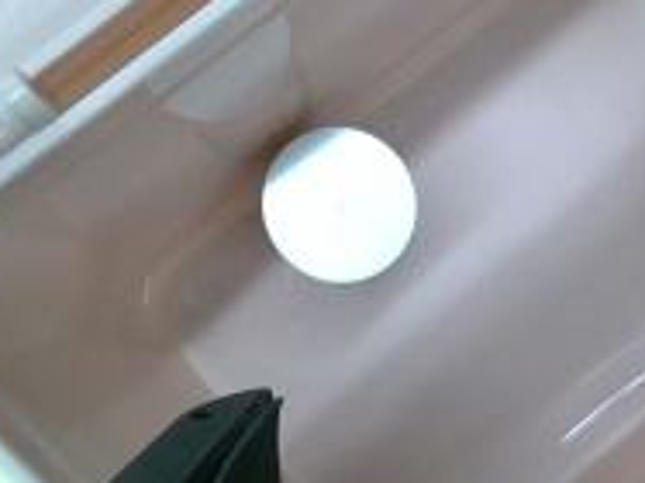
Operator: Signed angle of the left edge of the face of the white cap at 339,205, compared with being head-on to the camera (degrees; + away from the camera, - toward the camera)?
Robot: 2
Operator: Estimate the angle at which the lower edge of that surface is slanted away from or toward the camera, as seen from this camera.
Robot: 5 degrees toward
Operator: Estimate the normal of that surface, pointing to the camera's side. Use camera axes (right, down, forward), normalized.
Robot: x=-0.05, y=-0.04, z=-1.00
